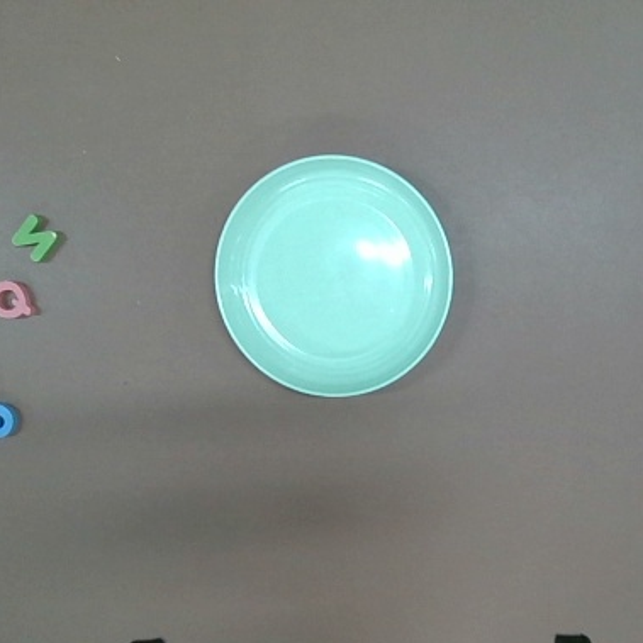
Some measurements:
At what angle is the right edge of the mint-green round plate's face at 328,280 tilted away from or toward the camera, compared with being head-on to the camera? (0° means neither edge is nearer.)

7 degrees toward the camera

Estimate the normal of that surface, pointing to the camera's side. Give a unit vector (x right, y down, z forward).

[-0.13, 0.04, -0.99]

